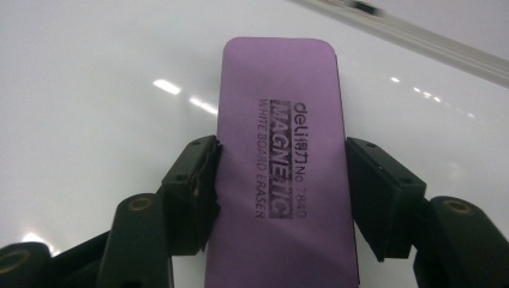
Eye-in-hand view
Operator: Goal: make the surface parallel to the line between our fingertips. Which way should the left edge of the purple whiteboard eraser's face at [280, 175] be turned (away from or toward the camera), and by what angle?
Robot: Turn it toward the camera by 2°.
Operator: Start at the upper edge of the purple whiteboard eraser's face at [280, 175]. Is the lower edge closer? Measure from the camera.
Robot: Yes.
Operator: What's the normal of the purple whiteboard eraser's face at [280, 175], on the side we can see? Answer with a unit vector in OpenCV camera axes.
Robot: x=-0.02, y=-0.31, z=-0.95
